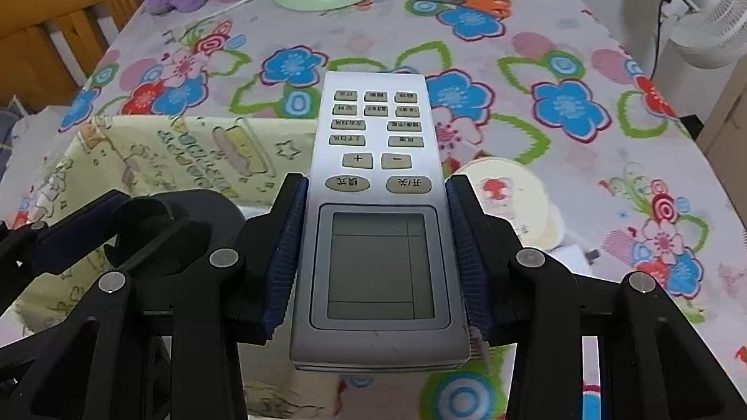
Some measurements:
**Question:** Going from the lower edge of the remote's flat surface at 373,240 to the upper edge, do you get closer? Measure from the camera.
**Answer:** no

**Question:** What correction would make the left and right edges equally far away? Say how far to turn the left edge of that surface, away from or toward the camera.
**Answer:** turn it away from the camera by 2 deg

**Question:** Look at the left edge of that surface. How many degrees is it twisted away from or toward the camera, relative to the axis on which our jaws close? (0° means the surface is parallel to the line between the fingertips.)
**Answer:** toward the camera by 2 deg

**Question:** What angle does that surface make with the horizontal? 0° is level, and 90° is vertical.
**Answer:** 8 deg

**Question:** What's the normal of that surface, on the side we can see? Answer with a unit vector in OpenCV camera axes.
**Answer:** [0.03, -0.57, -0.82]

